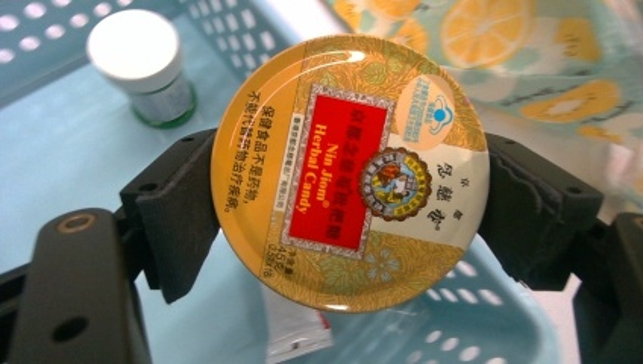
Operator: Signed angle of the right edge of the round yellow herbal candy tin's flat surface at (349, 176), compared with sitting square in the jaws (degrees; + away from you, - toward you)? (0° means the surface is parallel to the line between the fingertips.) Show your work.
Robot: Normal (right, down, forward): (0.01, 0.02, -1.00)
Line between the fingertips: (1.00, 0.00, 0.00)
Result: 1
